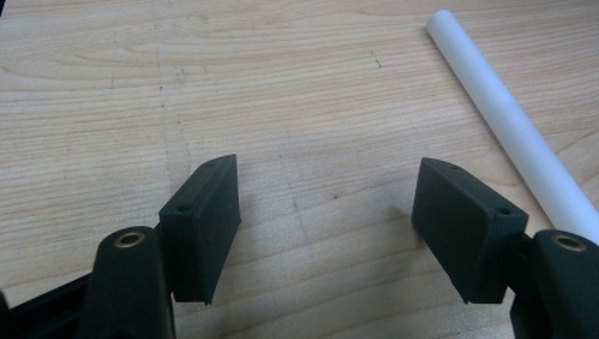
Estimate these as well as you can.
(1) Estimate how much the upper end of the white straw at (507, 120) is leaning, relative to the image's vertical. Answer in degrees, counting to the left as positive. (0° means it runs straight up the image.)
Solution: 34
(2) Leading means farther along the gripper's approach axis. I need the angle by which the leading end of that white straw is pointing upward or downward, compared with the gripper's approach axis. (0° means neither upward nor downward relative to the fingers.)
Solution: Up by 45 degrees.
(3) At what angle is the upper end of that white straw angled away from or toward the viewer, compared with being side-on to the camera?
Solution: Away by 24 degrees.
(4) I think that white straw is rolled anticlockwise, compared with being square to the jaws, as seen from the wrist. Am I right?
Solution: Yep.
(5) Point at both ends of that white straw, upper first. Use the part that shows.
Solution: (435, 13) and (591, 245)
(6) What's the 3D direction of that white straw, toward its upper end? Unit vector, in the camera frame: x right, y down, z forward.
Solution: [-0.23, -0.86, 0.45]
